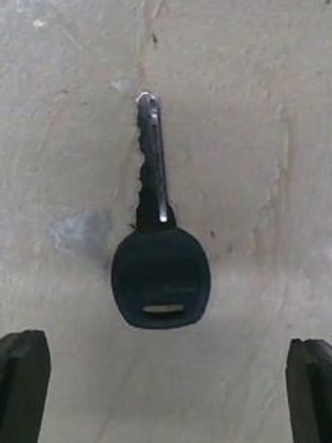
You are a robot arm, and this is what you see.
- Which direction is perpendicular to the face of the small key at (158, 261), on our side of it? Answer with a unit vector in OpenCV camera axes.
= [-0.02, 0.25, -0.97]
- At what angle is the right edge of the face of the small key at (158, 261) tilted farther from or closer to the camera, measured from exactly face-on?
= Closer by 2°
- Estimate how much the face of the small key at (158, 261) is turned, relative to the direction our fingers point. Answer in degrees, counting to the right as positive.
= 1
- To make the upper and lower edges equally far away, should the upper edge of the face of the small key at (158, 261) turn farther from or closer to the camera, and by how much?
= Turn it farther from the camera by 18°
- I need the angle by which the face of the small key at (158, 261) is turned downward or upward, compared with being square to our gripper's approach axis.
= Up by 32°
